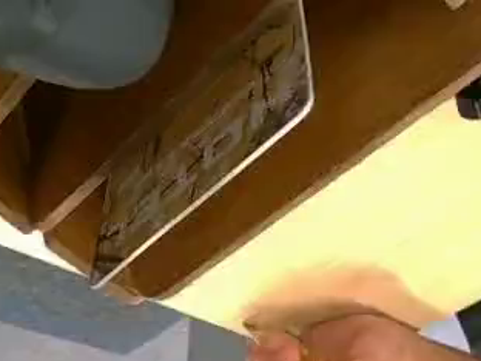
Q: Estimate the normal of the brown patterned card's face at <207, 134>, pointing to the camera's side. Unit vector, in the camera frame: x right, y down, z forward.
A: [-0.68, -0.60, -0.43]
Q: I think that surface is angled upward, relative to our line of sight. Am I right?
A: Yes.
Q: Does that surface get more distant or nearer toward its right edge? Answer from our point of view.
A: Nearer.
